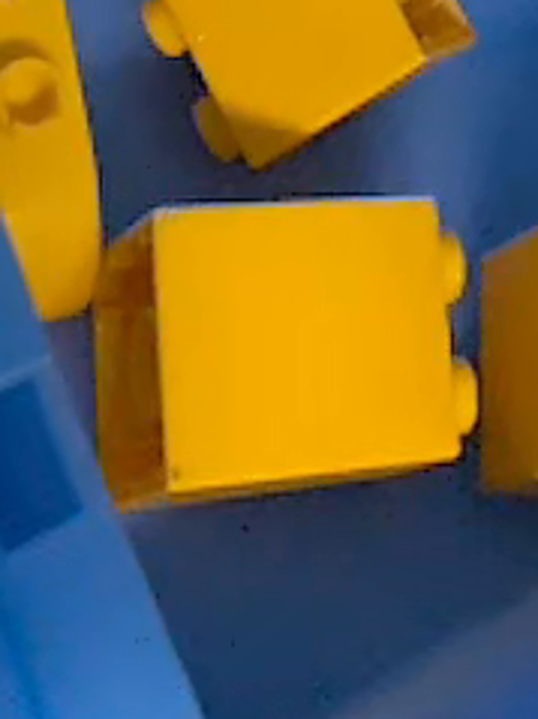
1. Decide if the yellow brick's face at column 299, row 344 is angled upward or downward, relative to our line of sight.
Upward.
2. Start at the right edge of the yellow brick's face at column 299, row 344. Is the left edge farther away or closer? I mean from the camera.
Closer.
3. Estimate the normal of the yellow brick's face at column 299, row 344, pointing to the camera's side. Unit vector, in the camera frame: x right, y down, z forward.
x=0.38, y=-0.15, z=-0.91
